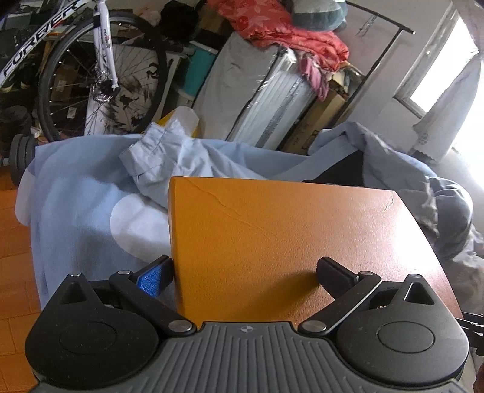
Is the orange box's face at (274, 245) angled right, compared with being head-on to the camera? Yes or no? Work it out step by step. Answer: Normal (right, down, forward): [0.23, -0.61, -0.75]
Result: Yes
